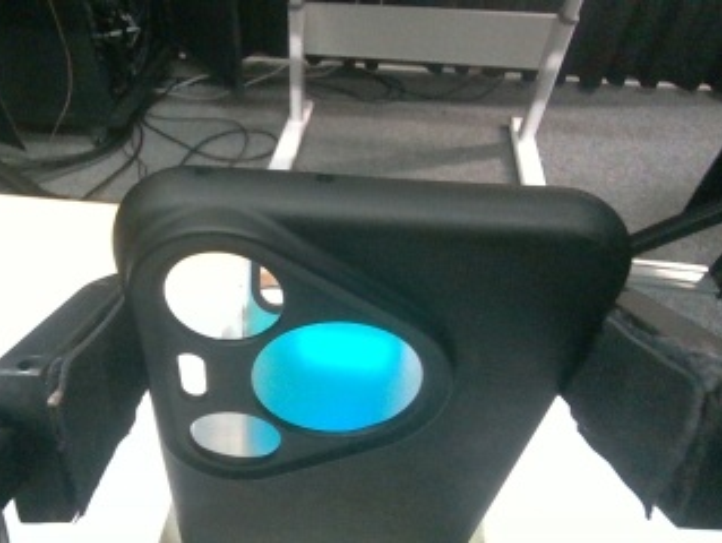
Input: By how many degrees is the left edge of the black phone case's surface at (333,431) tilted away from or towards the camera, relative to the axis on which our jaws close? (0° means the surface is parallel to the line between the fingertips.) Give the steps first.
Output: Normal (right, down, forward): [0.07, 0.51, -0.86]
Line between the fingertips: [0.99, 0.01, 0.13]
Result: 2° away from the camera
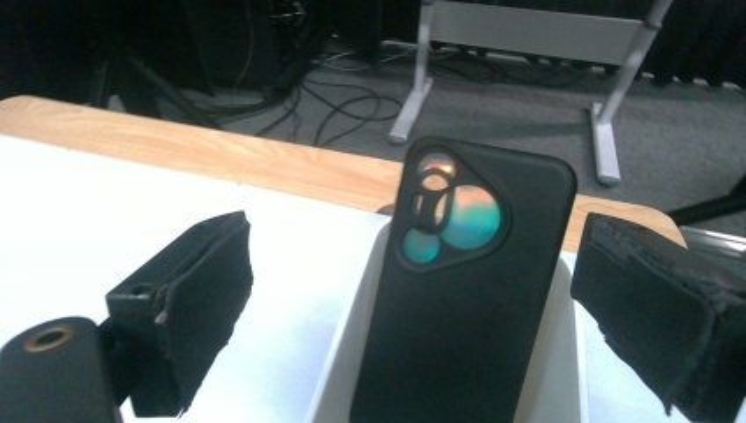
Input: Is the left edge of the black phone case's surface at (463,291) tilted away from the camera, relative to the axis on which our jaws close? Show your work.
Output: Normal (right, down, forward): [-0.27, 0.07, -0.96]
Line between the fingertips: [1.00, 0.01, 0.01]
Result: yes
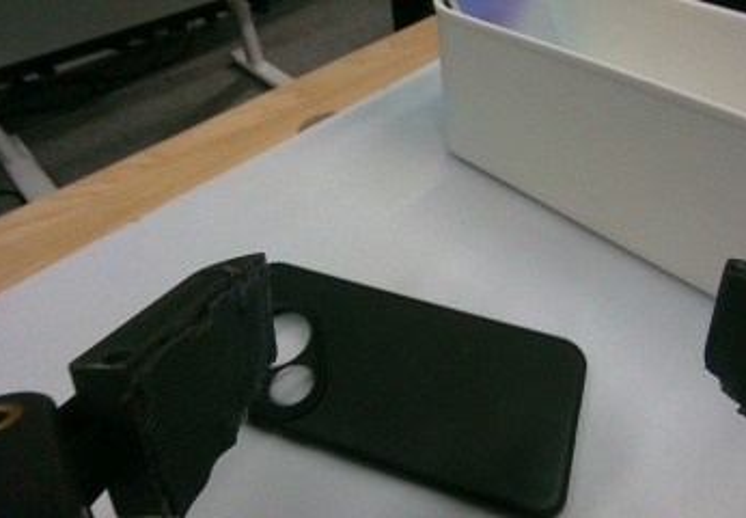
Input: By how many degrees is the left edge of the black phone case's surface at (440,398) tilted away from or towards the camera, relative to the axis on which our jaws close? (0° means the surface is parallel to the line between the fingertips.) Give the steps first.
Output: Normal (right, down, forward): [-0.11, -0.65, -0.75]
Line between the fingertips: [0.99, 0.00, -0.15]
Result: 1° towards the camera
